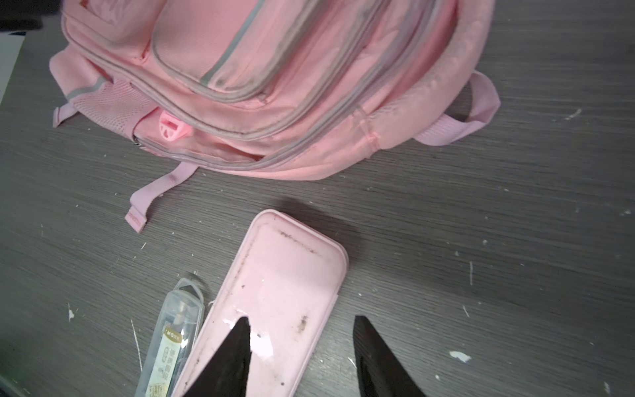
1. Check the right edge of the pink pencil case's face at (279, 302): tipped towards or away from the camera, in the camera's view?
towards
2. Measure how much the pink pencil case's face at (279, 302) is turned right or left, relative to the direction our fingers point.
19° left
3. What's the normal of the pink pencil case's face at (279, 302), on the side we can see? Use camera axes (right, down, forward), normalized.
x=-0.21, y=-0.16, z=-0.96
